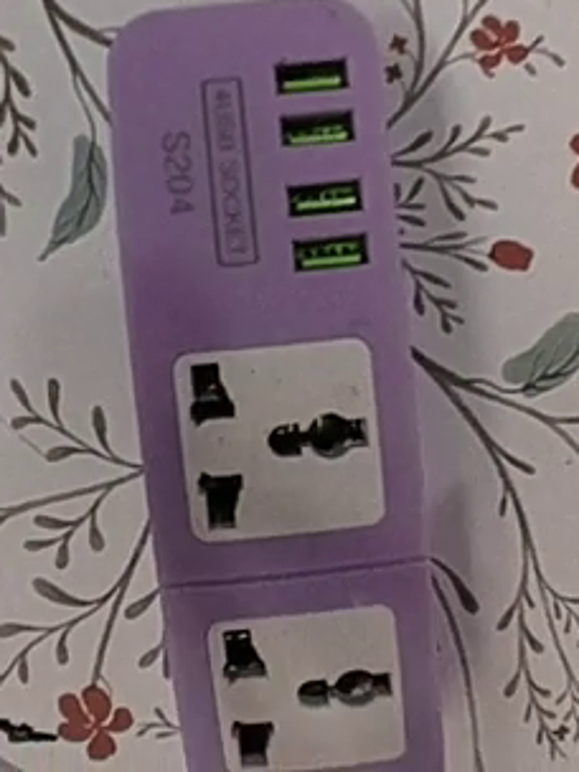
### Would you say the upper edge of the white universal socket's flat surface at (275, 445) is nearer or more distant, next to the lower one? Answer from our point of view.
Nearer.

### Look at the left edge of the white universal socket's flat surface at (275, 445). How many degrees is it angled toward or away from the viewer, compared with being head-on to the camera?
Toward by 1°.

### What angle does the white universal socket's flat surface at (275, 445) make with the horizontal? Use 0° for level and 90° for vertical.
0°.

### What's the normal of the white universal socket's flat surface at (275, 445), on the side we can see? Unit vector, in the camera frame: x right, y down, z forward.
x=0.04, y=0.12, z=-0.99

